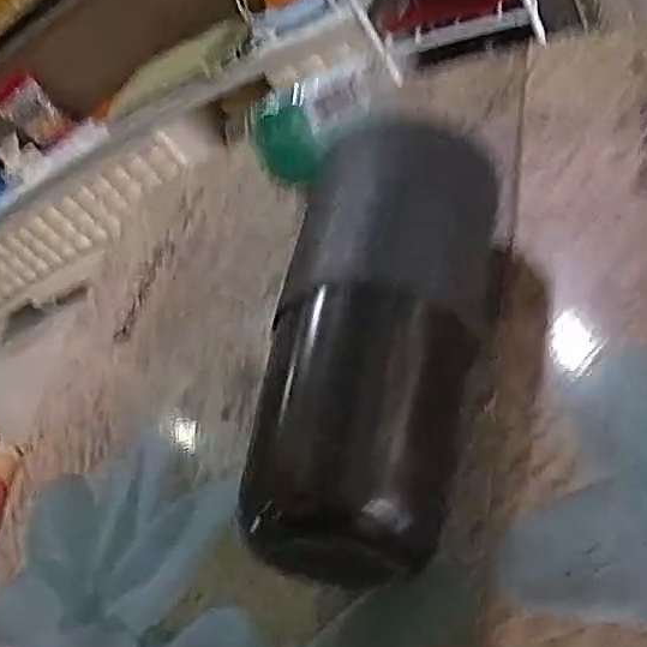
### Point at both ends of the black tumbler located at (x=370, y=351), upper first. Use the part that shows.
(x=422, y=122) and (x=330, y=585)

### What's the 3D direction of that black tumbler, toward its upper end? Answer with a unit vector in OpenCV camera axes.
(0.18, -0.85, 0.49)

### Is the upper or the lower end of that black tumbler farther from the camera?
Upper

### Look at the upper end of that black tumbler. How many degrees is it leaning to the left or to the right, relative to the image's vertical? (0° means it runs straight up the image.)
Right by 11 degrees

